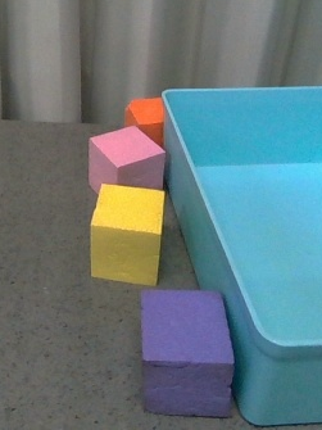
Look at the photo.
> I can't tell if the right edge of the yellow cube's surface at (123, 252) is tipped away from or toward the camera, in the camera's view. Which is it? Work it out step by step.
Normal (right, down, forward): (-0.09, 0.63, -0.77)
Result: Toward.
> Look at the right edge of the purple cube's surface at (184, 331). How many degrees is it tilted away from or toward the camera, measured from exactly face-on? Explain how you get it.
Normal (right, down, forward): (0.07, -0.76, -0.65)
Result: 8° away.
